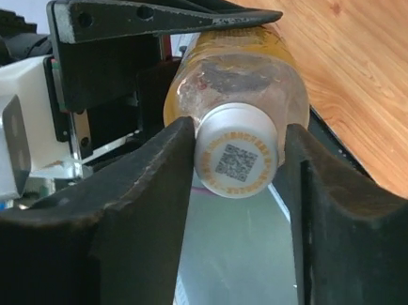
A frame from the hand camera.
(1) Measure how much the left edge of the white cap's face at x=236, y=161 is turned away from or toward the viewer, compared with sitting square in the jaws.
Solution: 0°
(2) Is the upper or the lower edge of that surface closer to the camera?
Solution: upper
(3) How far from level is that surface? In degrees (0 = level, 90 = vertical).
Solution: 60°
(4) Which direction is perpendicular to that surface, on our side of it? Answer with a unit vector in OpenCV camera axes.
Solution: x=-0.12, y=0.48, z=-0.87
